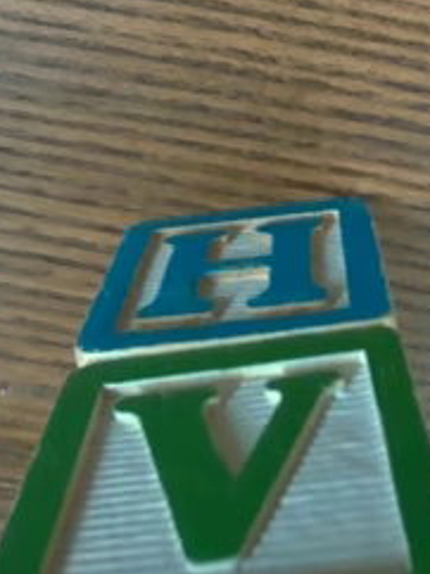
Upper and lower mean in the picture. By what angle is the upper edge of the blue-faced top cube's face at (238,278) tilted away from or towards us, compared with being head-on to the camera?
60 degrees away.
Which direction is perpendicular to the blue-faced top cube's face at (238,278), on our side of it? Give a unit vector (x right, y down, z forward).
[-0.14, -0.85, -0.50]
